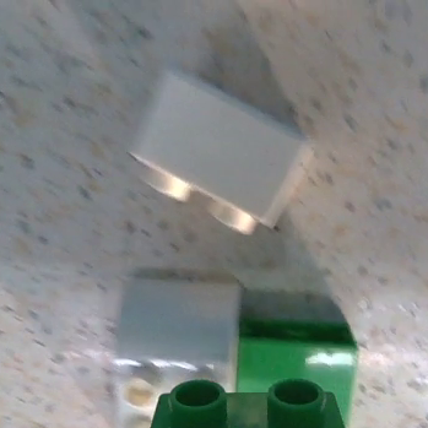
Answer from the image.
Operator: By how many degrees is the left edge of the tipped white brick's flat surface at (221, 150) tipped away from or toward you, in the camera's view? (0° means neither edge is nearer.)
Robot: away from me by 7 degrees
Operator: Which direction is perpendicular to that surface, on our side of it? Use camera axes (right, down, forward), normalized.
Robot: x=-0.13, y=0.16, z=-0.98
